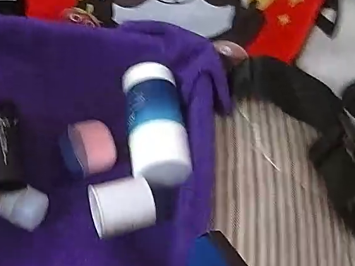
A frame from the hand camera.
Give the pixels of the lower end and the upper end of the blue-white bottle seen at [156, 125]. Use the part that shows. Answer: [165, 188] and [145, 62]
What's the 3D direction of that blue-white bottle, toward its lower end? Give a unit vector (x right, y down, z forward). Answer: x=0.16, y=0.85, z=-0.51
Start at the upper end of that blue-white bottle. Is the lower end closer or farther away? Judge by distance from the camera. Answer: closer
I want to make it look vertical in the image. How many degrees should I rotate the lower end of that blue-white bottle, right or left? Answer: turn it left by 9 deg
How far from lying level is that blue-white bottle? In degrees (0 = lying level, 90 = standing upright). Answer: 0 deg
